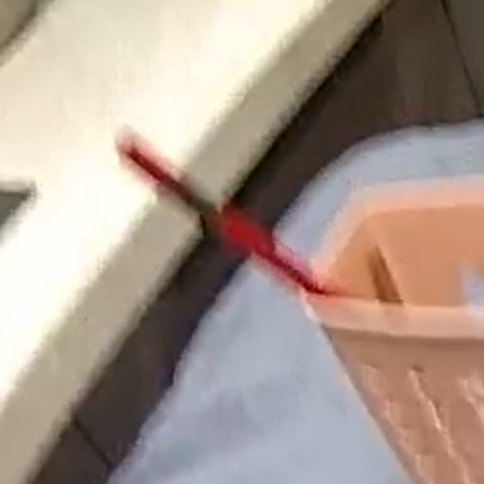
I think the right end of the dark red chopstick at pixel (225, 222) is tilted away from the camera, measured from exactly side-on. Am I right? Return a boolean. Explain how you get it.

Ends: right (337, 300); left (116, 141)
Axis, left to right (right, down, forward): [0.77, 0.51, 0.40]
Result: true

